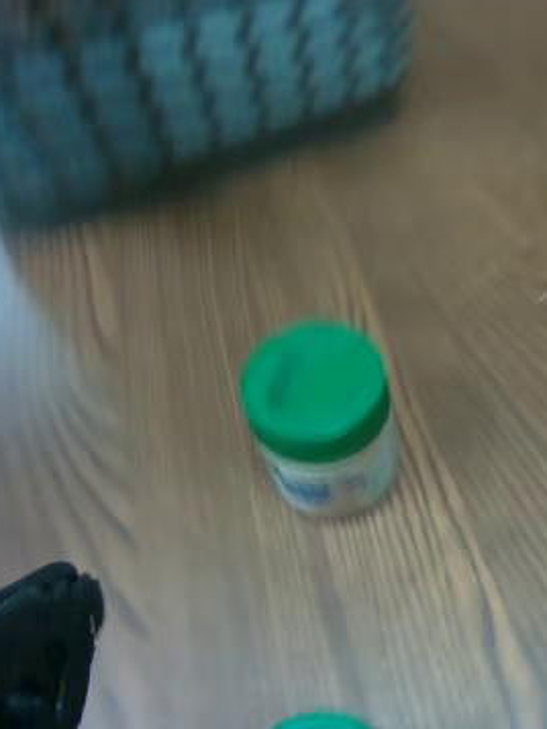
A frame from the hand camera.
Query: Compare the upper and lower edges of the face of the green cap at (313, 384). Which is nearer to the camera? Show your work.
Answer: Normal (right, down, forward): (-0.21, -0.60, -0.77)
Result: lower
